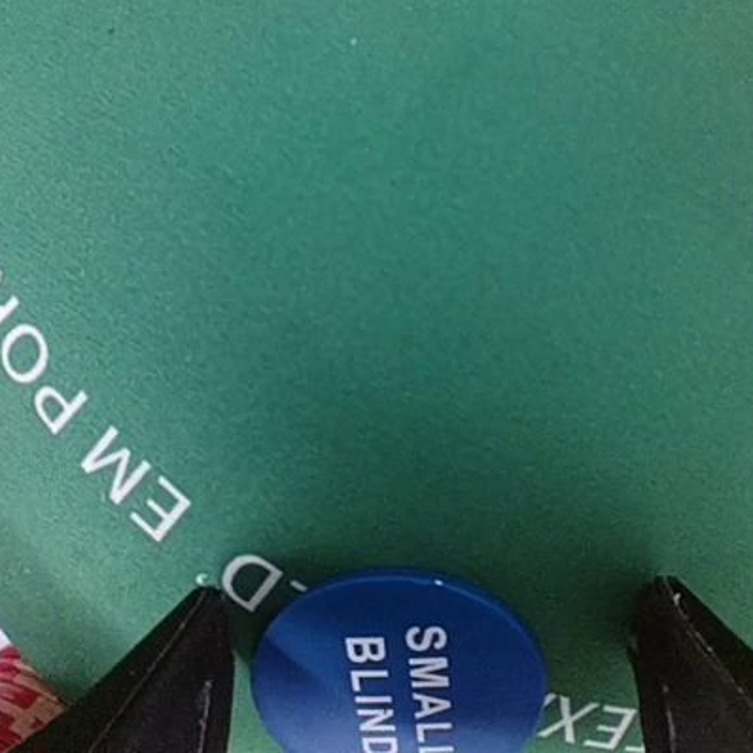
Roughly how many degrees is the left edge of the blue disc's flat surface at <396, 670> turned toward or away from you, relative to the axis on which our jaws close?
Away from me by 1°.
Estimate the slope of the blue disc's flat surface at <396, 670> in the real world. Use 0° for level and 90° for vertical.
2°.
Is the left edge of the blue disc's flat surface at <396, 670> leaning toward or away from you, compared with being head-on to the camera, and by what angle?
Away from me by 4°.
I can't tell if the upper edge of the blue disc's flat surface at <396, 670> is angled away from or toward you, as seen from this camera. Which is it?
Toward me.
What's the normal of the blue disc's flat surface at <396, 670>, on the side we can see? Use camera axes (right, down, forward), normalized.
(-0.09, 0.19, -0.98)
